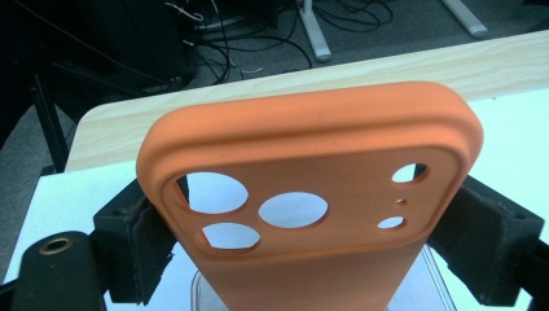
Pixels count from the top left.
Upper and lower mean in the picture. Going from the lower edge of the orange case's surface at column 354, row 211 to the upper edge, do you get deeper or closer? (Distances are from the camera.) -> Closer.
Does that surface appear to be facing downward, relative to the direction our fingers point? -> Yes.
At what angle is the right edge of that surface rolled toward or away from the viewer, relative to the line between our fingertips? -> 2° away.
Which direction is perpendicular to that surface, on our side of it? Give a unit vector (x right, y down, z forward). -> x=0.03, y=0.67, z=-0.74
